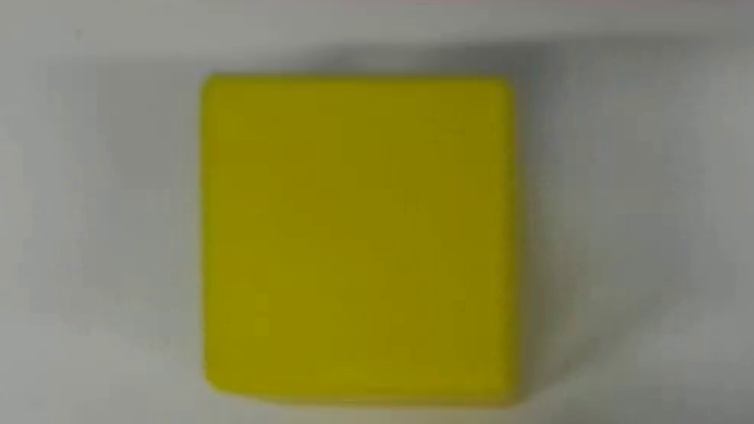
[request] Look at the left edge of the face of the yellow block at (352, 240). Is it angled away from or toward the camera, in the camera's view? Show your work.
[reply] Normal (right, down, forward): x=-0.17, y=-0.23, z=-0.96
Result: Away
